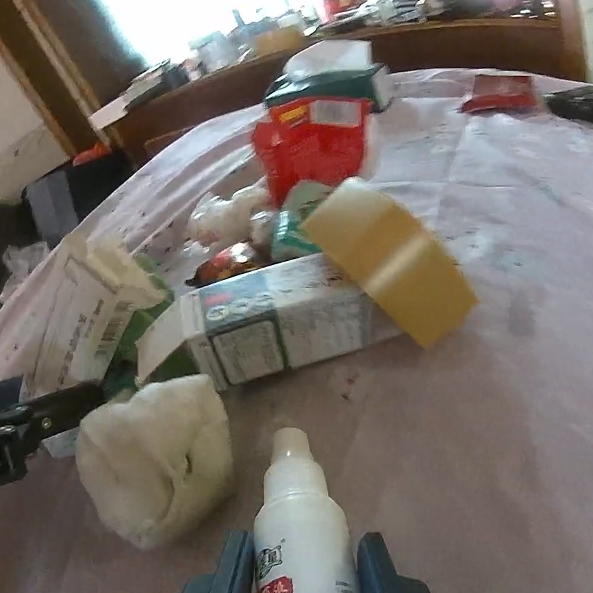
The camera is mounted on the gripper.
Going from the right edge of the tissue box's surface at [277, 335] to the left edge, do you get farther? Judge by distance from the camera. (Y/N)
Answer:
N
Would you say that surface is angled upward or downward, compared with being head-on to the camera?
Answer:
Down
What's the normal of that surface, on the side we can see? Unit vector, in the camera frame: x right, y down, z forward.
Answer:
[0.27, 0.49, -0.83]
